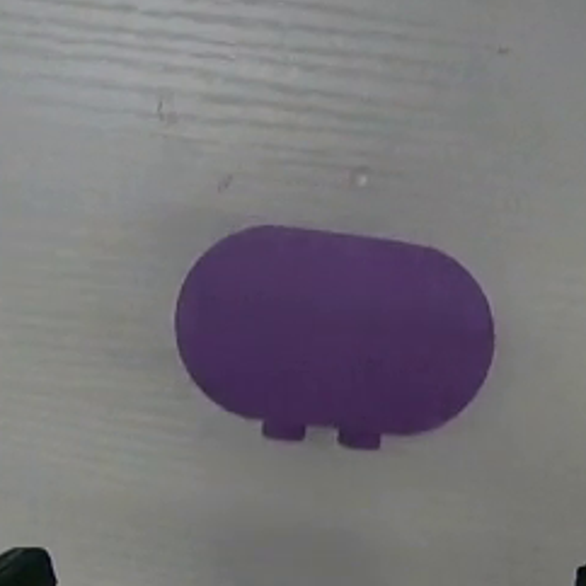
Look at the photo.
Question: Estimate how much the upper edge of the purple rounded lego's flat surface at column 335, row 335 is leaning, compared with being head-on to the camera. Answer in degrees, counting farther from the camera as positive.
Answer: -8

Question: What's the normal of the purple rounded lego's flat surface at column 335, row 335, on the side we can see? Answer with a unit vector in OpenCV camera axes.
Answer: [-0.01, 0.09, -1.00]

